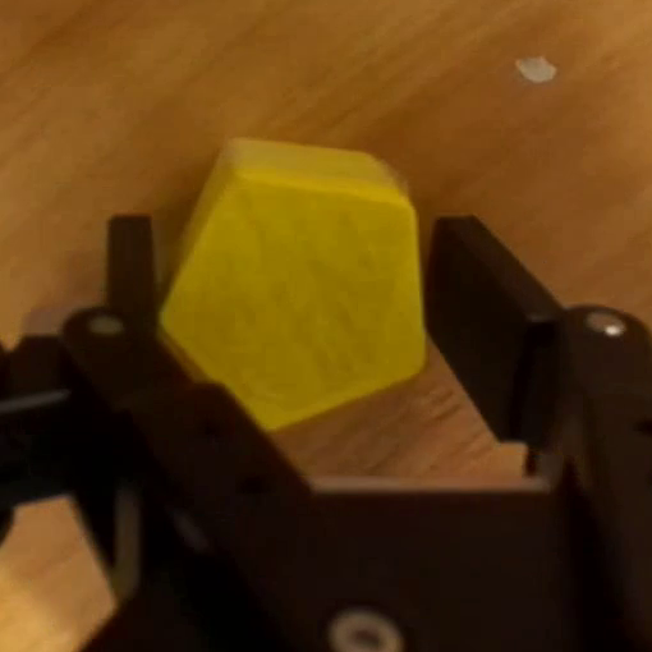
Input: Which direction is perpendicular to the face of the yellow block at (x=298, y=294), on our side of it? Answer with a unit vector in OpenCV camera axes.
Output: (0.14, 0.33, -0.93)
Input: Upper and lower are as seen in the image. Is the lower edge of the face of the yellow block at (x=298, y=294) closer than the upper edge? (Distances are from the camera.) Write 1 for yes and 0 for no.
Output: 0
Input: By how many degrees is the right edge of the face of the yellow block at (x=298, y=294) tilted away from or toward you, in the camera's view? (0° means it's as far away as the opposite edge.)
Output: 7 deg away
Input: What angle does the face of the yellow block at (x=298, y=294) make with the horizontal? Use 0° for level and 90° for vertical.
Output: 3 deg
